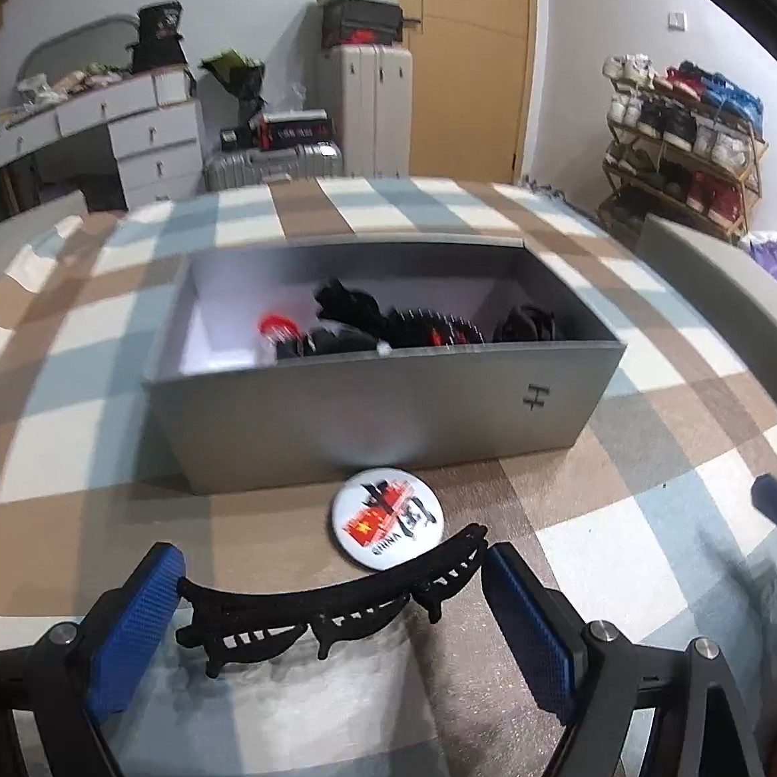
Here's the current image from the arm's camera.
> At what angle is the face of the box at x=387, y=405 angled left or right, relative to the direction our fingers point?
right by 10 degrees
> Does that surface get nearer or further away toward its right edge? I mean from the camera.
further away
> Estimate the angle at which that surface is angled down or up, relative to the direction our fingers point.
down by 34 degrees
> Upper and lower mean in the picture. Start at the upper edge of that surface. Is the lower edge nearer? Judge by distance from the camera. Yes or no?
no
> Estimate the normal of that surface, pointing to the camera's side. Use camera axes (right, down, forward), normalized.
(0.24, 0.66, -0.71)
